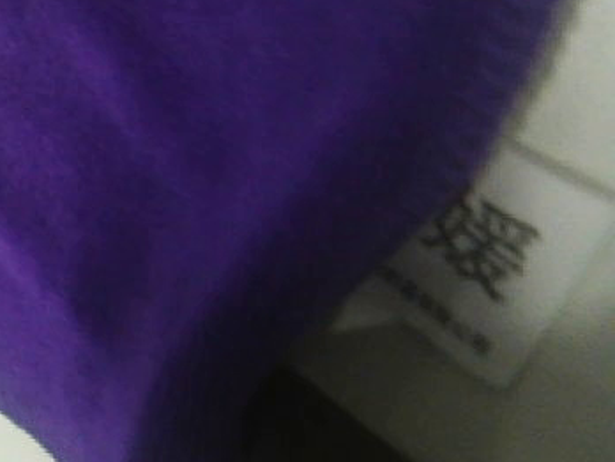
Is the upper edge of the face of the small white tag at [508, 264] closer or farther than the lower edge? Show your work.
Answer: Normal (right, down, forward): [-0.48, 0.44, -0.76]
Result: Closer
